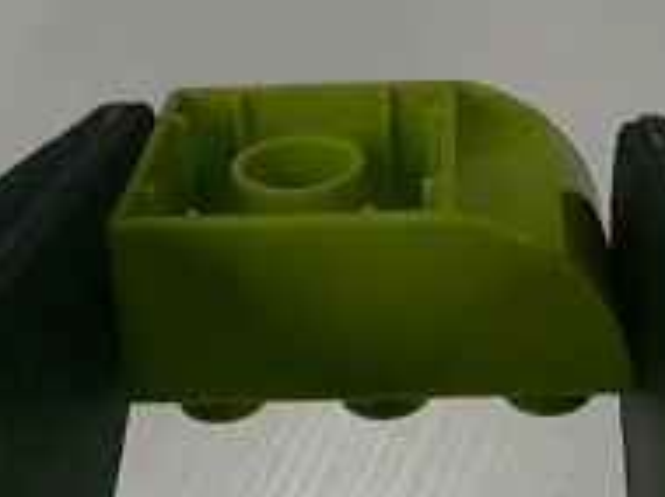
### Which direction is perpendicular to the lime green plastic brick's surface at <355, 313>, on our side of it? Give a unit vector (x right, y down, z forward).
x=-0.07, y=0.42, z=-0.90

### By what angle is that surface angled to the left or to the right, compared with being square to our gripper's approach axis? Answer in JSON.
{"direction": "none", "degrees": 0}

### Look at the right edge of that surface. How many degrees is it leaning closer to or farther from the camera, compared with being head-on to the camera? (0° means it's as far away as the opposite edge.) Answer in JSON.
{"direction": "closer", "degrees": 4}

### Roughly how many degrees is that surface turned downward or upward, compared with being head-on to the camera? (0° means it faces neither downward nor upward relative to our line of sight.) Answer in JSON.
{"direction": "down", "degrees": 28}

